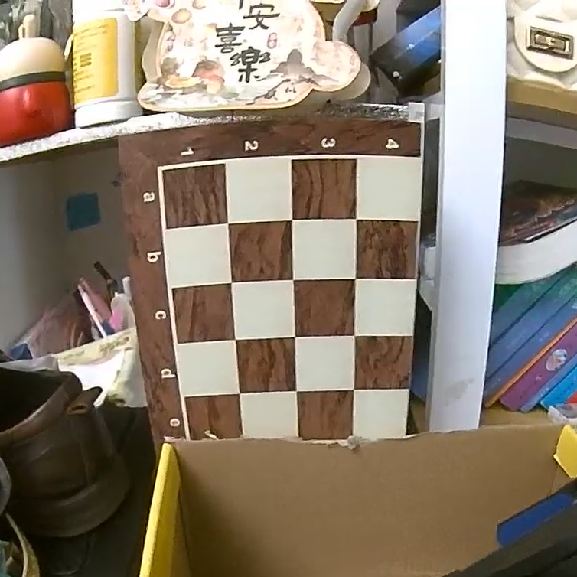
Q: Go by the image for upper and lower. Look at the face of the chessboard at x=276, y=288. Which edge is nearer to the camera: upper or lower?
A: Upper
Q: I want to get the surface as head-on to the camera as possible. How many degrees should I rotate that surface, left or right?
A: Turn it 2 degrees right
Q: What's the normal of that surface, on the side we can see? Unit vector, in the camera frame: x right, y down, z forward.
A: x=-0.02, y=0.23, z=-0.97
